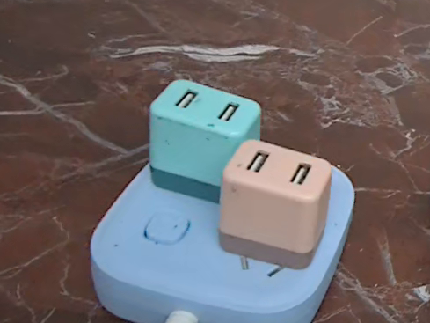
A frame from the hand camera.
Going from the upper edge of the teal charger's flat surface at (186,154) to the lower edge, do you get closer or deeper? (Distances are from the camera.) deeper
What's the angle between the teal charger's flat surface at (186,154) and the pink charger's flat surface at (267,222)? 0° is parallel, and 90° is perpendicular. 2°
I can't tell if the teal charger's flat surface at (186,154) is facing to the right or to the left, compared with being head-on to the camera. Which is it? to the left
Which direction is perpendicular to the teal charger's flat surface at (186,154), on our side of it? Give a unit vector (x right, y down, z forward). (-0.45, 0.58, -0.68)
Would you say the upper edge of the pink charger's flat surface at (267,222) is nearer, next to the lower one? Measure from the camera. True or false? true
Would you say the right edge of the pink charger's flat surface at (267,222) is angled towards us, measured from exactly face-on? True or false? true
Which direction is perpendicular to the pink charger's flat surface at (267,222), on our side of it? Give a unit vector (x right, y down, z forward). (-0.43, 0.60, -0.67)
